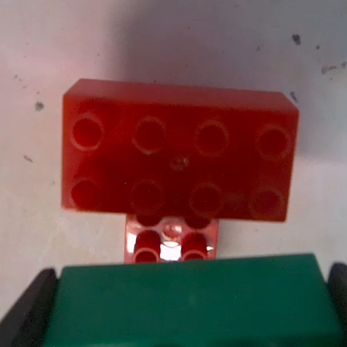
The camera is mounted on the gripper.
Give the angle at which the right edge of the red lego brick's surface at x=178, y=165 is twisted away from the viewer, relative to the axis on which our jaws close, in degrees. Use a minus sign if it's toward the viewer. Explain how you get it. Normal (right, down, forward): x=0.02, y=0.44, z=-0.90
Line between the fingertips: x=1.00, y=0.01, z=-0.03
Result: 3
